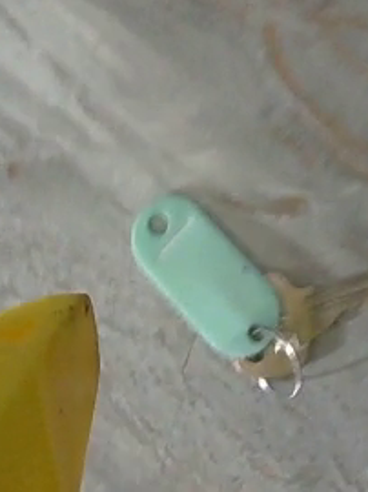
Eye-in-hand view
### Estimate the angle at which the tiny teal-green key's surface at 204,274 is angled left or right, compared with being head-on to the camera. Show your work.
Normal (right, down, forward): x=-0.33, y=0.02, z=-0.94
Result: Left by 18 degrees

